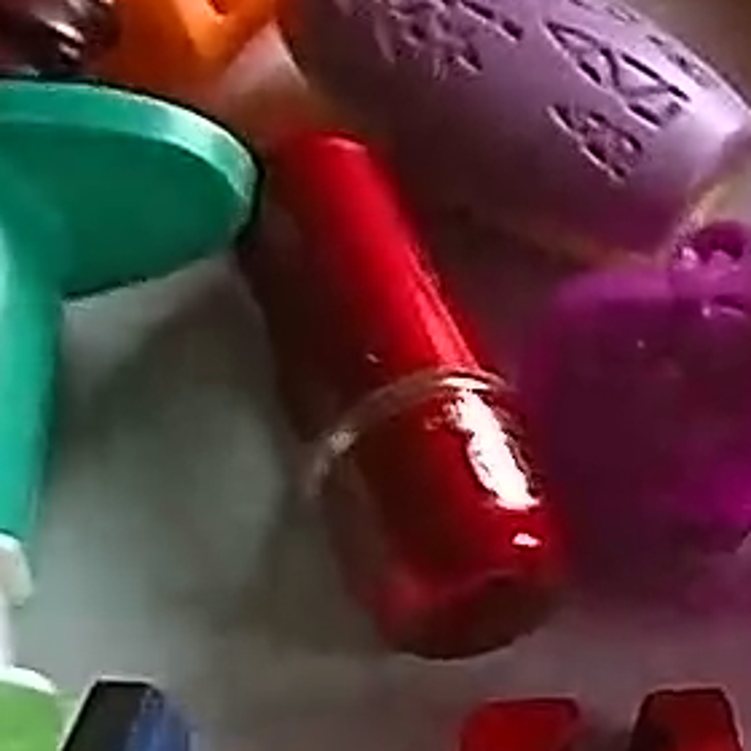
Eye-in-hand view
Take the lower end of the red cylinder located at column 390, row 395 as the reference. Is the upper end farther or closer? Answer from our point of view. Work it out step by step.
Ends: upper column 295, row 138; lower column 487, row 652
Axis, lower to upper (right, down, forward): (-0.29, -0.79, 0.54)
Result: Farther
